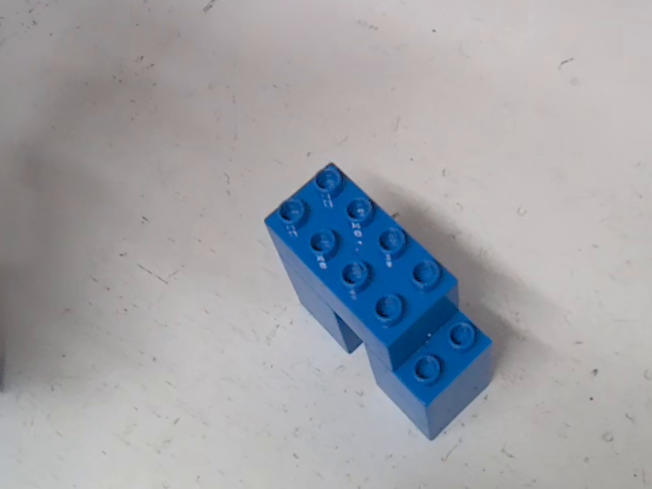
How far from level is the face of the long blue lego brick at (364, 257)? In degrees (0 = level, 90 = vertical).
4°
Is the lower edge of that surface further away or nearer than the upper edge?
nearer
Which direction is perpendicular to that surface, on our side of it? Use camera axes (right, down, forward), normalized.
[-0.24, -0.50, -0.84]
